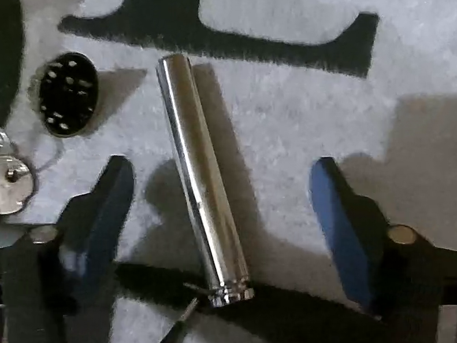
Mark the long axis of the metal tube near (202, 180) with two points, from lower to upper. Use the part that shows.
(235, 302) and (171, 55)
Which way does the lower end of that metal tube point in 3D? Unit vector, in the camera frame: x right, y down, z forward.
(0.26, 0.91, -0.33)
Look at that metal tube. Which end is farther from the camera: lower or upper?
Upper.
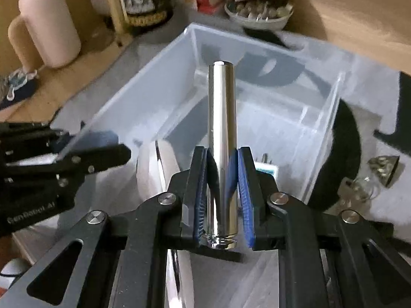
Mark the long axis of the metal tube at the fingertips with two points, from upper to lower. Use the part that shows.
(221, 61) and (223, 248)
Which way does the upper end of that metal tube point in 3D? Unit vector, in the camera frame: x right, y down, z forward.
(0.01, -0.99, 0.16)
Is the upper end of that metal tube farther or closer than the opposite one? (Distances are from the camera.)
Farther.
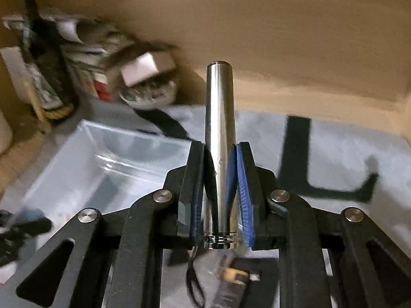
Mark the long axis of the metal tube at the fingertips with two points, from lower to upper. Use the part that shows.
(215, 248) and (221, 61)
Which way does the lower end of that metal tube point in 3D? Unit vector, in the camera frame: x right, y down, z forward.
(-0.05, 0.97, -0.24)
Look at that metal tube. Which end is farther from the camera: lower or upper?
Upper.
